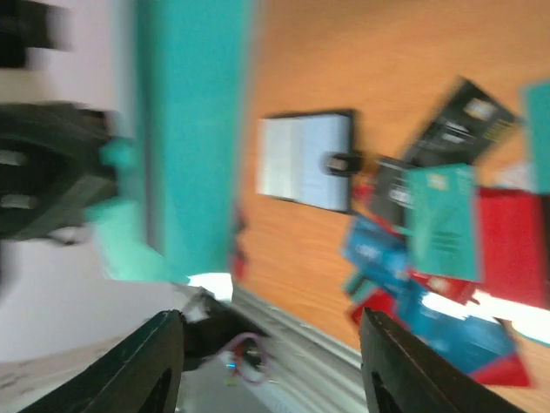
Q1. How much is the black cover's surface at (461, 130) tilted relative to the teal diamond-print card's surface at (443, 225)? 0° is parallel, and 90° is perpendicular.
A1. 1 deg

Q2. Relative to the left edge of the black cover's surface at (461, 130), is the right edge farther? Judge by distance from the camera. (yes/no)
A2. No

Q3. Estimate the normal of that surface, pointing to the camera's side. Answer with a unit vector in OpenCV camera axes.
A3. x=-0.82, y=0.11, z=-0.56

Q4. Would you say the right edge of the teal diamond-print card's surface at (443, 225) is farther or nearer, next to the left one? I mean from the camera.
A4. Nearer

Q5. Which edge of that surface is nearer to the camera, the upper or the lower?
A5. Upper

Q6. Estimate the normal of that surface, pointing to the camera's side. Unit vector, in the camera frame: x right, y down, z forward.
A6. x=-0.83, y=0.10, z=-0.56

